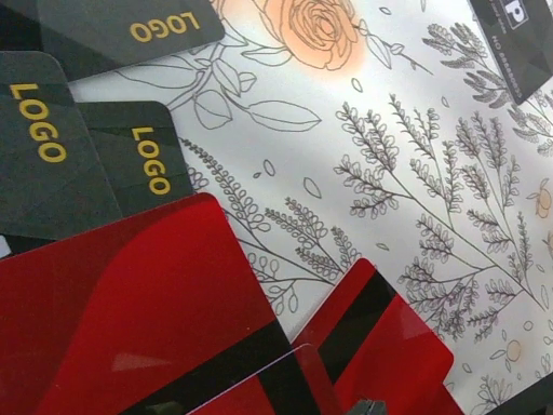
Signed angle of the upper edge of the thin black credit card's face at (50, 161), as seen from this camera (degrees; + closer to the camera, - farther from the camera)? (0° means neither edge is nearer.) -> -13
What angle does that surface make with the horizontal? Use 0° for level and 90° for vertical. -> 1 deg
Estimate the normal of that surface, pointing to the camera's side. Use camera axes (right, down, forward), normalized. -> [0.40, -0.16, -0.90]
